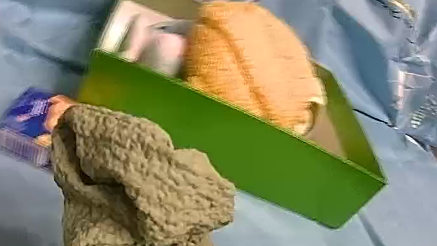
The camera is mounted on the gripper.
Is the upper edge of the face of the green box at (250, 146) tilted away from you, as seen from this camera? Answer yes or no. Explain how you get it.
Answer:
Normal (right, down, forward): [0.03, 0.60, -0.80]
Result: no
